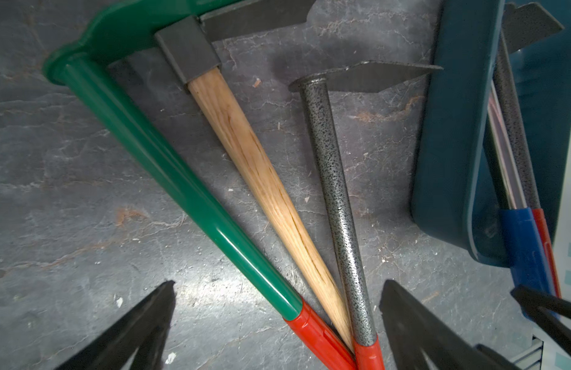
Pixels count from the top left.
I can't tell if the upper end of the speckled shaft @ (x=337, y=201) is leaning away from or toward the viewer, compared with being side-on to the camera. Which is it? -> Toward.
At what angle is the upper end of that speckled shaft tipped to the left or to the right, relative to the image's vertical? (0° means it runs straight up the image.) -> 12° left.
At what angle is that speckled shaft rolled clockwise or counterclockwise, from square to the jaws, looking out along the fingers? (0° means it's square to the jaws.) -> 15° CCW.
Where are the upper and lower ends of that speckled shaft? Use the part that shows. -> (x=312, y=78) and (x=367, y=346)
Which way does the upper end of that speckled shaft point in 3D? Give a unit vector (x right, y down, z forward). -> (-0.25, -0.95, -0.19)
